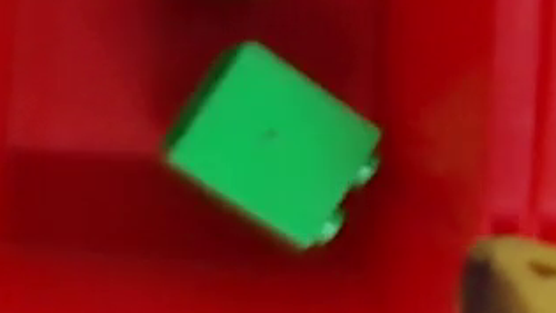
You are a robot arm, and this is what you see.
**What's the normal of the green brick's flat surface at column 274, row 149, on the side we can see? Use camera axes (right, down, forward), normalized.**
(0.18, 0.15, -0.97)

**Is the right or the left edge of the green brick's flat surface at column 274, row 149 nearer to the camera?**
Left

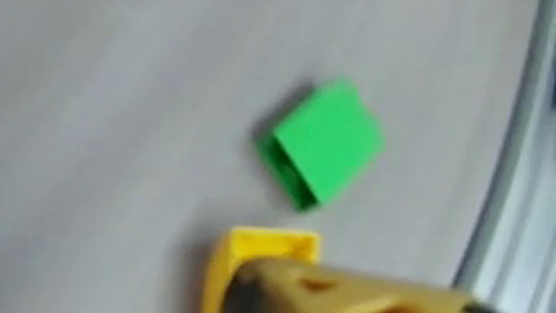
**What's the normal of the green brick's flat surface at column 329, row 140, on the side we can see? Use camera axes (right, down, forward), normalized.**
(0.49, -0.27, -0.83)

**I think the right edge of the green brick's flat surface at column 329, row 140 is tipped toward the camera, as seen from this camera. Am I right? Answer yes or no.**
No

